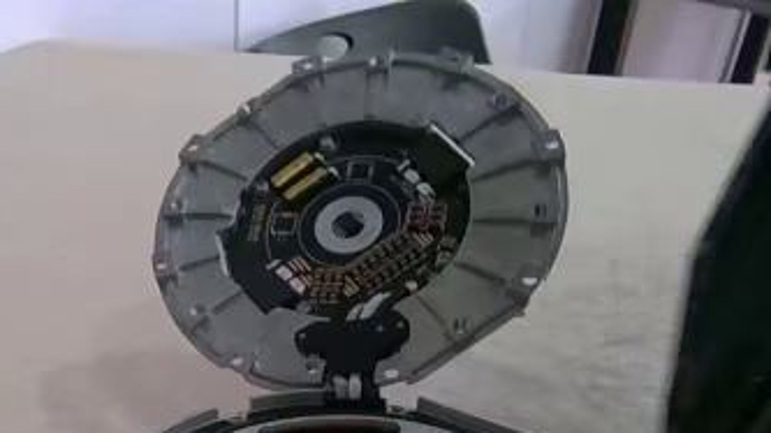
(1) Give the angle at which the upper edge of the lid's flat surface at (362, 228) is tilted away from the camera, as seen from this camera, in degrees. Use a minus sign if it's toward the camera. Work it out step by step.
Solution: Normal (right, down, forward): x=-0.02, y=0.15, z=-0.99
Result: -9
